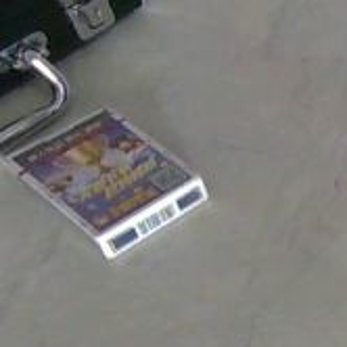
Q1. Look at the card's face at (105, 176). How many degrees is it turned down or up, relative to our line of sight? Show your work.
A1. Normal (right, down, forward): (-0.27, -0.67, -0.69)
Result: 45 deg up.

